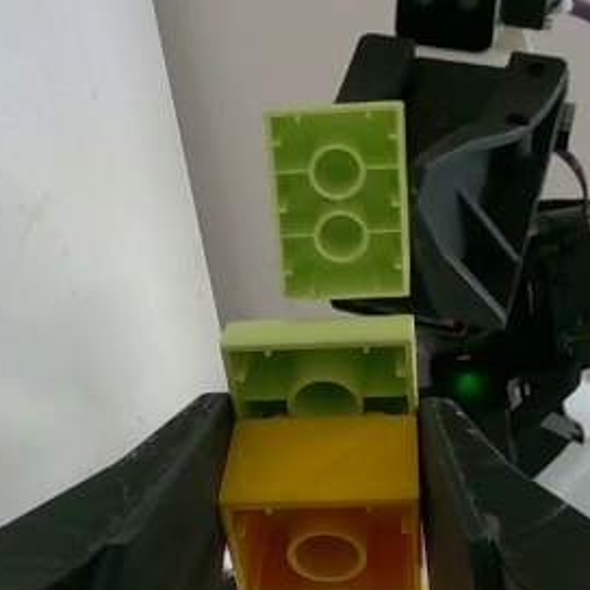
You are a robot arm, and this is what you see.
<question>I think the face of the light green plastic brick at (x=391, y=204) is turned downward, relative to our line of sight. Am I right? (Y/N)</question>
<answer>Y</answer>
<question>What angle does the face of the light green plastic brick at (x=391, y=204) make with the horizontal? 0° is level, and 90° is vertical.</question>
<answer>89 degrees</answer>
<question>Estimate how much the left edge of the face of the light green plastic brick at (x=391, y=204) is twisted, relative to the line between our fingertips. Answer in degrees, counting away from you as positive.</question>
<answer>3</answer>
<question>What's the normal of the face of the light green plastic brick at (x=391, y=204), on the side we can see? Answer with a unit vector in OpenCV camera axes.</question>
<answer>x=-0.15, y=0.27, z=-0.95</answer>
